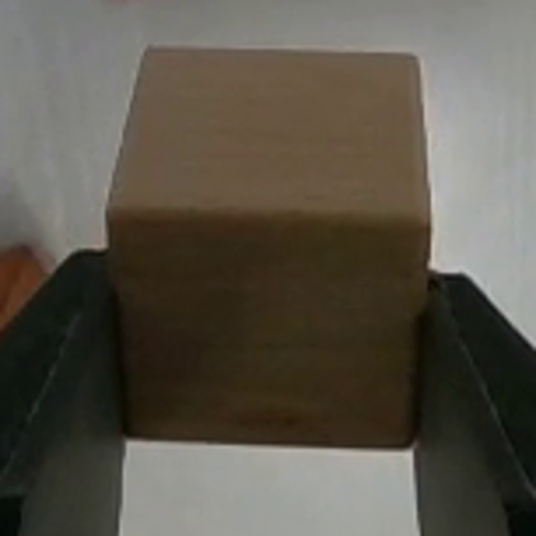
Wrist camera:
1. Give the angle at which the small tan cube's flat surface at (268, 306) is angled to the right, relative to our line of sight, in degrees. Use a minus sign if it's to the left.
-2
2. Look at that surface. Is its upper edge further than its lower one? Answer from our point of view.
no
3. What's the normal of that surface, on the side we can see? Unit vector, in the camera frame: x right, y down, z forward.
x=-0.03, y=0.59, z=-0.81
